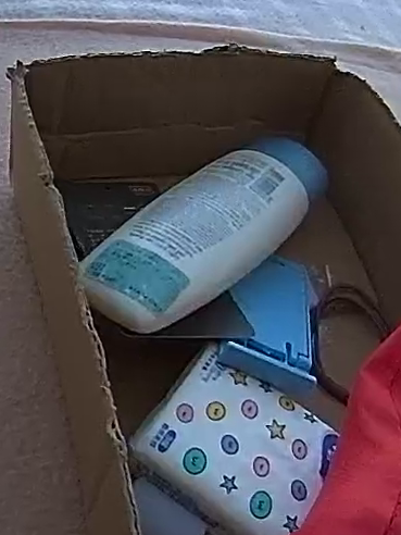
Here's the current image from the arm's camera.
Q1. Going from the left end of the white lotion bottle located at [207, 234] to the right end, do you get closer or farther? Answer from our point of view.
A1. farther

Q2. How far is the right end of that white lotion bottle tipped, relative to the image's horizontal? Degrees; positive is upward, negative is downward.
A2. 36

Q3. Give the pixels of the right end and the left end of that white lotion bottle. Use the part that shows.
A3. [314, 153] and [94, 312]

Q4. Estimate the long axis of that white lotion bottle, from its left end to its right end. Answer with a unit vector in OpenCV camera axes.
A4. x=0.59, y=-0.41, z=0.69

